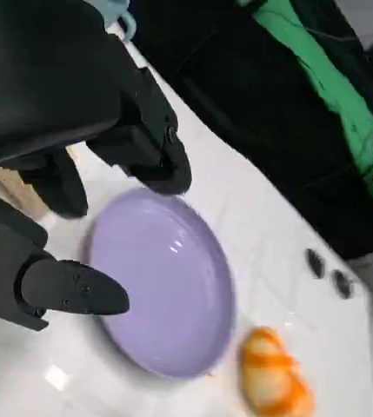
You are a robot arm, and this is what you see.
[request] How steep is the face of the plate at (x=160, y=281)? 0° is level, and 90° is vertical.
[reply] 0°
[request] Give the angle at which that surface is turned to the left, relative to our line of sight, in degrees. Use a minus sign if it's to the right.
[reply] -42
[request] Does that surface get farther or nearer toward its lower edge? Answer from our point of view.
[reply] nearer
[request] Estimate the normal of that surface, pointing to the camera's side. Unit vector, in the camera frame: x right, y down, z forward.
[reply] (0.70, -0.40, -0.60)
